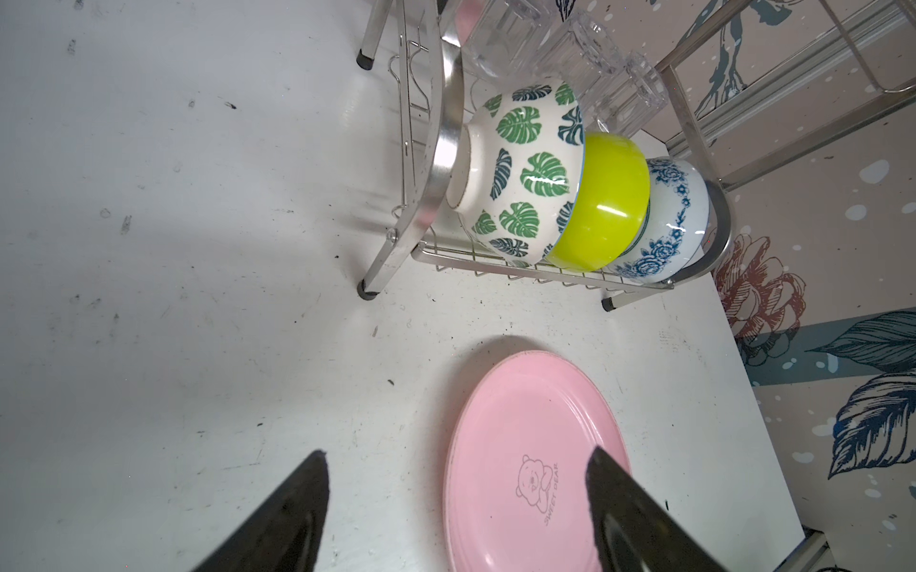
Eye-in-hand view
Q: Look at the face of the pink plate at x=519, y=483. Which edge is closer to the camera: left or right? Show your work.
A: Normal (right, down, forward): (0.50, -0.30, -0.81)
Result: left
